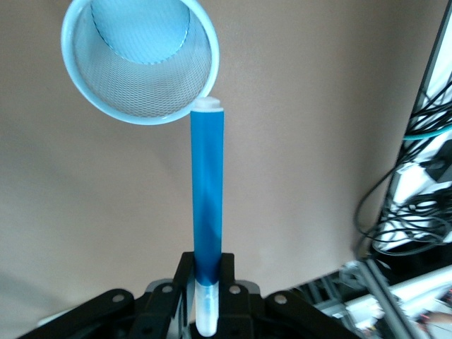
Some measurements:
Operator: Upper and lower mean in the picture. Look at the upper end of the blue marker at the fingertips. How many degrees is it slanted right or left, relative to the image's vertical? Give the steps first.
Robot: Ends: upper (208, 97); lower (206, 336)
Result: 0°
